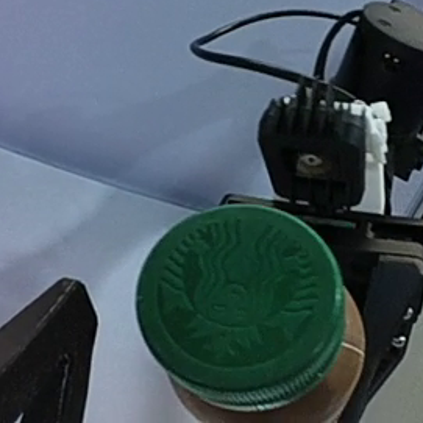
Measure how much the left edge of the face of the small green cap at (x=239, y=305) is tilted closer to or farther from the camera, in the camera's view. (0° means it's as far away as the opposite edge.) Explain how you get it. Normal (right, down, forward): x=-0.21, y=-0.38, z=-0.90
Result: Farther from the camera by 10 deg
